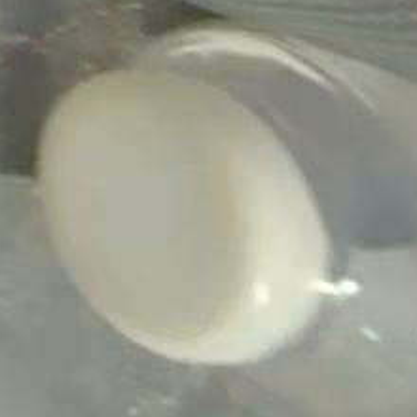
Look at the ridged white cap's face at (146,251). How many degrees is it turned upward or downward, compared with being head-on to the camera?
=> Downward by 8 degrees
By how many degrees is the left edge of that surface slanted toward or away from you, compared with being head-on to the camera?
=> Away from me by 33 degrees
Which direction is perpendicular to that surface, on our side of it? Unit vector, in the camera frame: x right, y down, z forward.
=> x=-0.52, y=0.10, z=-0.85
